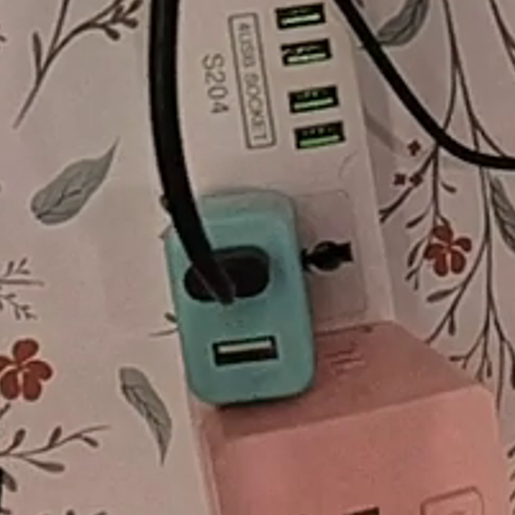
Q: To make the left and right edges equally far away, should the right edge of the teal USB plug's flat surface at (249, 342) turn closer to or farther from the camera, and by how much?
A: Turn it farther from the camera by 1 degree
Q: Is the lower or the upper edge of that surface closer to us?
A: Upper
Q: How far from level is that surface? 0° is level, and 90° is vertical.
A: 8 degrees
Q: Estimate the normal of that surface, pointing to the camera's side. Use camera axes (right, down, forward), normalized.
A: x=-0.01, y=0.17, z=-0.99
